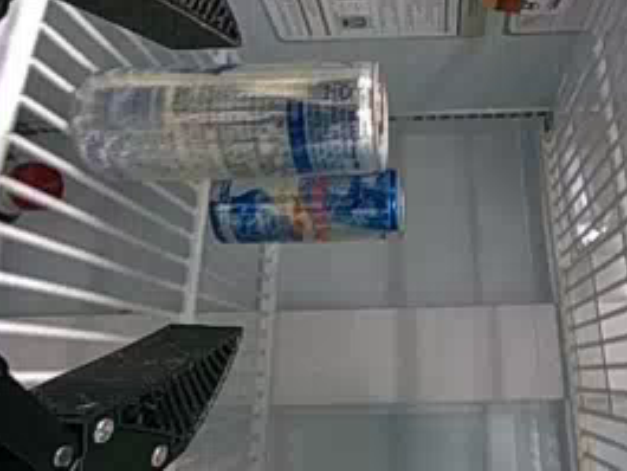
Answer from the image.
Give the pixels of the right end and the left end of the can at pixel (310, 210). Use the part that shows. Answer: (403, 203) and (209, 217)
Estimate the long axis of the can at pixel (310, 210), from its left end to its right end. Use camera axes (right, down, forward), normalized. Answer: x=0.98, y=-0.06, z=-0.21
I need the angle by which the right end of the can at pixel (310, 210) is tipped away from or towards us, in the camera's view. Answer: 13 deg towards us.
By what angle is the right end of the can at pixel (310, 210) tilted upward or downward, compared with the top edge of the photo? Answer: 4 deg upward.
